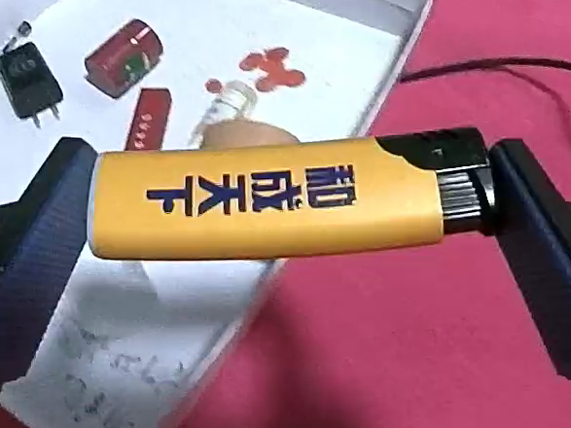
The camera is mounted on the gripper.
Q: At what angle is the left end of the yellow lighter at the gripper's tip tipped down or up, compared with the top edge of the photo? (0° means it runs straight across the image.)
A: 4° down
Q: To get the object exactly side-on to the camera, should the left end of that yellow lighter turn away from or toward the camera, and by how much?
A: 0°
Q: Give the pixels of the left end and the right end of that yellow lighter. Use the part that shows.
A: 88,207 and 491,178
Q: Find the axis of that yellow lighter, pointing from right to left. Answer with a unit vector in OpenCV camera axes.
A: [-1.00, 0.07, 0.01]
